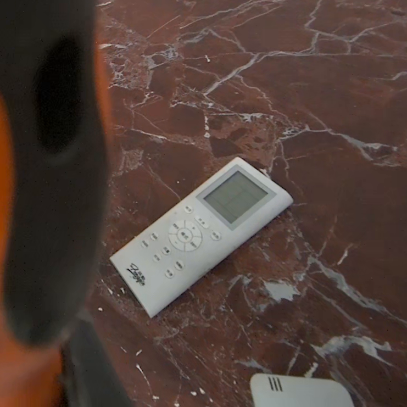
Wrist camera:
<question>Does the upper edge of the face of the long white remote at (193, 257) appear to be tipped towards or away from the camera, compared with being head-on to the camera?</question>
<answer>Away</answer>
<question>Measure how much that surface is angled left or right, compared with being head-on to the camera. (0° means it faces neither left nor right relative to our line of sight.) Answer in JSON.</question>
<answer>{"direction": "left", "degrees": 4}</answer>
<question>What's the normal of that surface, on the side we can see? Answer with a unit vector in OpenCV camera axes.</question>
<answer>[-0.05, -0.47, -0.88]</answer>
